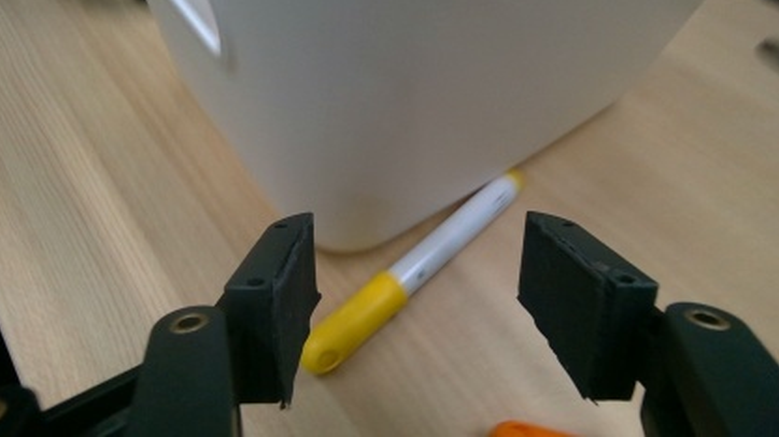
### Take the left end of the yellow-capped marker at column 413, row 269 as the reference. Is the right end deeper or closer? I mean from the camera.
deeper

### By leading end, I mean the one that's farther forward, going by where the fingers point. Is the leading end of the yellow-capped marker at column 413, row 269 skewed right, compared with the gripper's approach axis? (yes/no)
yes

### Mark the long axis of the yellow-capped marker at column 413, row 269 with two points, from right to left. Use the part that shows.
column 518, row 172 and column 305, row 368

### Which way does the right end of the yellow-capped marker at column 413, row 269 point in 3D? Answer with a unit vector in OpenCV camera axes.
(0.70, -0.57, 0.43)

